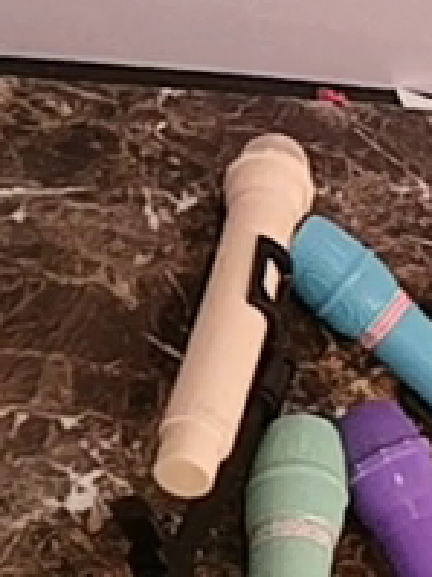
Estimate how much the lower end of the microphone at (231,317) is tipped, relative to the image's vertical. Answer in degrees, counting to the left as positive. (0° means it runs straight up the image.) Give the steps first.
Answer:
Ends: lower (178,497); upper (277,135)
Result: 15
